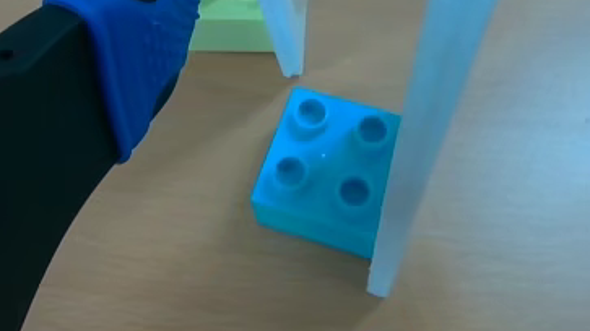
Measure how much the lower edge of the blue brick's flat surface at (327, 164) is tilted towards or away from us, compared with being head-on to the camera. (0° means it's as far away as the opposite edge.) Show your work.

Normal (right, down, forward): [-0.12, -0.25, -0.96]
Result: 14° towards us

